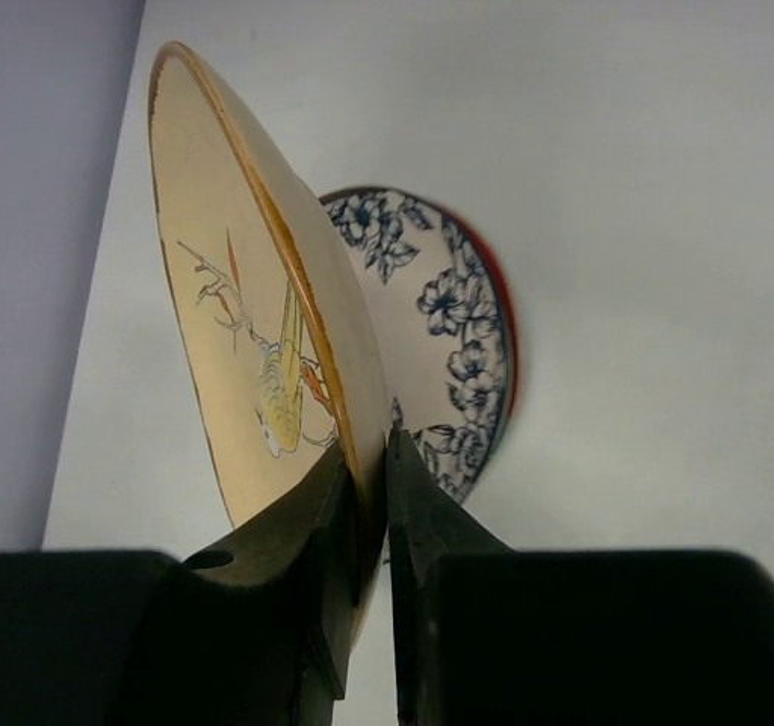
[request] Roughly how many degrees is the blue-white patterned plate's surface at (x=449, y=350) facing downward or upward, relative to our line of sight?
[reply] 6° up.
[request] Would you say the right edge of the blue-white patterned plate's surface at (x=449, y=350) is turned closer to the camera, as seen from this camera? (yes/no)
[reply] Yes.
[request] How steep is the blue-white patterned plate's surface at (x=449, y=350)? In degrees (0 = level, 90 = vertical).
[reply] 2°.
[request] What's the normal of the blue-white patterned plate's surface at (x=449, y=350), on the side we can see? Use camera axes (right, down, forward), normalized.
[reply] [-0.61, -0.07, -0.79]
